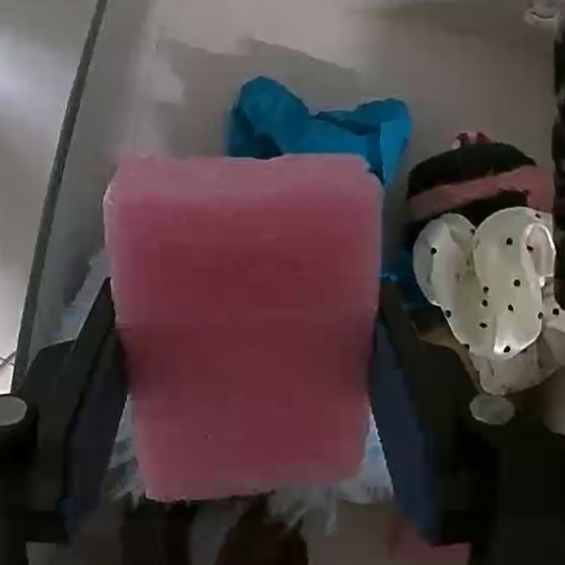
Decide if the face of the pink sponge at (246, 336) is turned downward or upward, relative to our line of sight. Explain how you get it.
Normal (right, down, forward): x=0.11, y=0.41, z=-0.90
Result: Downward
